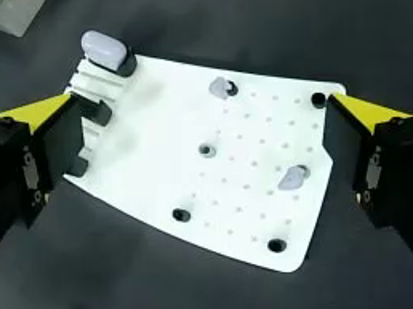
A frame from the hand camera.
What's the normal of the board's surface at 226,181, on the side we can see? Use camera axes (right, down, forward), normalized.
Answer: x=-0.37, y=-0.24, z=-0.90
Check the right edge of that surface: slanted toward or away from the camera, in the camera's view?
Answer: Toward.
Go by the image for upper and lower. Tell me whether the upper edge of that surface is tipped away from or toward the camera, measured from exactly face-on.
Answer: Away.
